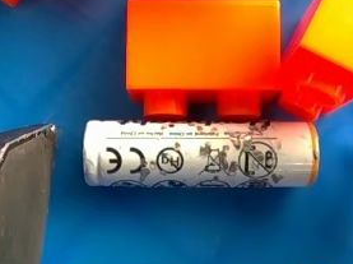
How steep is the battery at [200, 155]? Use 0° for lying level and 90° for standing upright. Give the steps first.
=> Ends: left [83, 156]; right [319, 154]
Axis, right to left (right, down, forward): x=-1.00, y=0.01, z=-0.01
Up: x=0.01, y=-0.18, z=-0.98
Result: 0°
